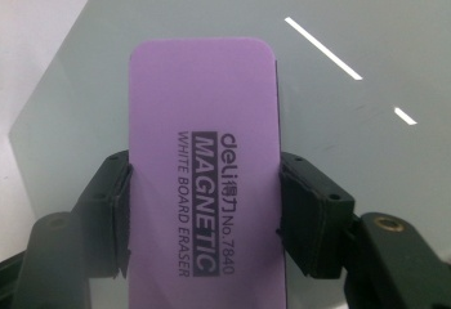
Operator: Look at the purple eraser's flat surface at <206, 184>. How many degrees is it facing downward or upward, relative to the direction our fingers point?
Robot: Upward by 22 degrees
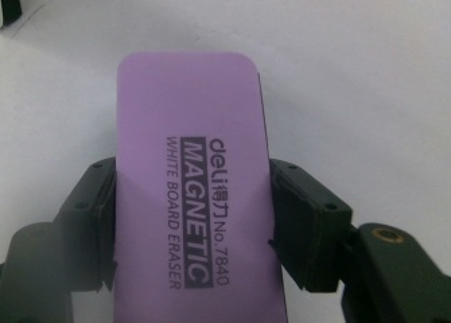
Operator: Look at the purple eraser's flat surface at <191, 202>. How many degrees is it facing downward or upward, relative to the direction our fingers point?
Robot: Upward by 29 degrees
